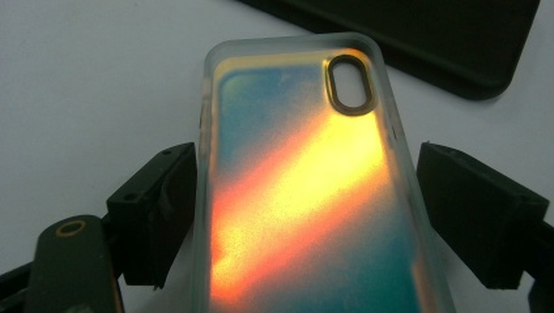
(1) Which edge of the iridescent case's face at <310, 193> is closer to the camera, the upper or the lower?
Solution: the lower edge
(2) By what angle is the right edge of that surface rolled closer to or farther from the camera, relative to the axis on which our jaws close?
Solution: 4° closer to the camera
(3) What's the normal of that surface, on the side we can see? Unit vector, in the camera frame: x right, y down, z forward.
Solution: [-0.06, -0.36, -0.93]
